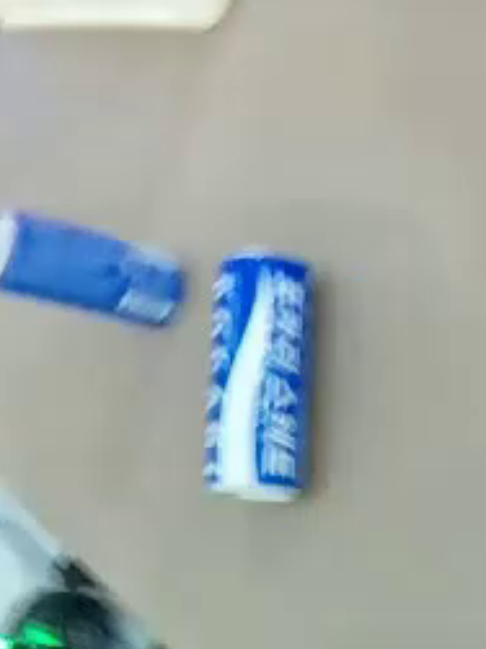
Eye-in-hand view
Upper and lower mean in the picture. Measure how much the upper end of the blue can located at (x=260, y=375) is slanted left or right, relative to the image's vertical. Right by 3 deg.
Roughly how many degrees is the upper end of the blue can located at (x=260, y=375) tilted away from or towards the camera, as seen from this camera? Away by 11 deg.
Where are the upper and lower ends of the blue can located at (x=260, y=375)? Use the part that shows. (x=267, y=252) and (x=254, y=499)
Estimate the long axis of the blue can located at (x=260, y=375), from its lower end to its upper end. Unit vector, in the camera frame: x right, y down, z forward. [0.05, -0.97, 0.25]
